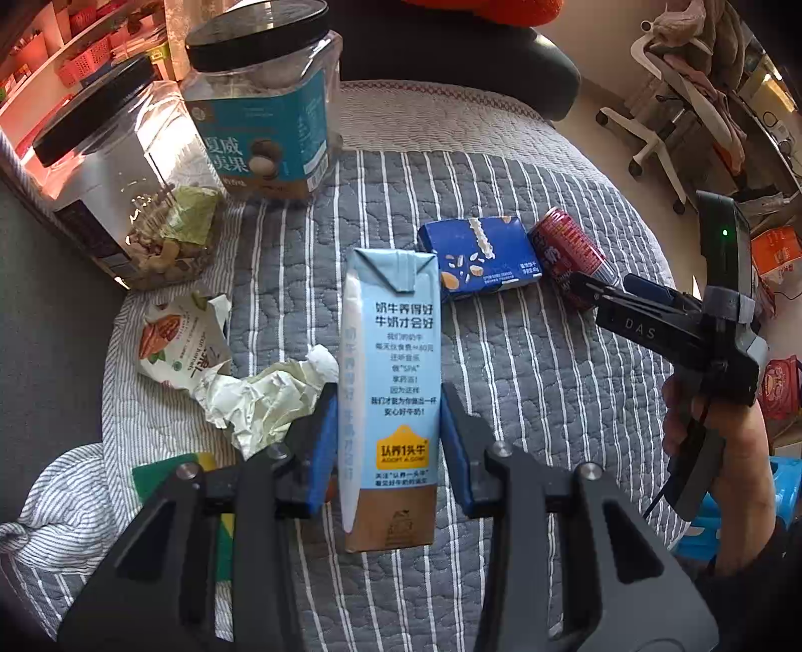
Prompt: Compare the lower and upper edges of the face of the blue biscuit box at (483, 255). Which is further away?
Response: Upper

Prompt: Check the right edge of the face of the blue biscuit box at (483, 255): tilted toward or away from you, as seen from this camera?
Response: Away

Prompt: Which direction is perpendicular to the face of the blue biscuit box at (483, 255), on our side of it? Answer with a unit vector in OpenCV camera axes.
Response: x=0.19, y=-0.26, z=-0.95

